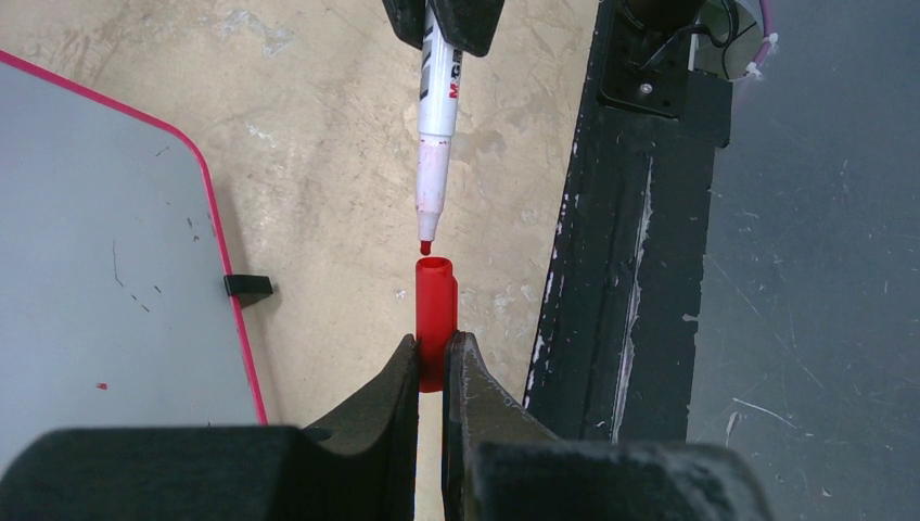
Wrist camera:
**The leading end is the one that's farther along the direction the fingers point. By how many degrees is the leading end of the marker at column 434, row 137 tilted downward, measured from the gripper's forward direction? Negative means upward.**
-64

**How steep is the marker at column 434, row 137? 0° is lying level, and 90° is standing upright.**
37°

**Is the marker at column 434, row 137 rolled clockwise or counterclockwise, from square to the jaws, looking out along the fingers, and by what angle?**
6° CW

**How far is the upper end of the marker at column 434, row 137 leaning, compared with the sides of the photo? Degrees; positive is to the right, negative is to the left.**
4

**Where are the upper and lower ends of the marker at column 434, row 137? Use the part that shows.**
column 445, row 5 and column 426, row 254

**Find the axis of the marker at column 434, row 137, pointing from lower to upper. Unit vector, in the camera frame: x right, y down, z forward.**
[0.10, -0.93, -0.36]

